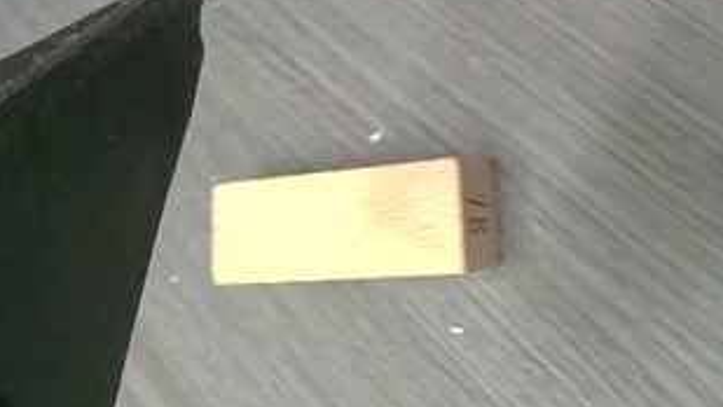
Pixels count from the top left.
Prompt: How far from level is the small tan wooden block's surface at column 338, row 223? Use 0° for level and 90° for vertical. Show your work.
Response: Normal (right, down, forward): x=-0.63, y=-0.02, z=-0.78
Up: x=-0.63, y=0.02, z=-0.78
Result: 2°

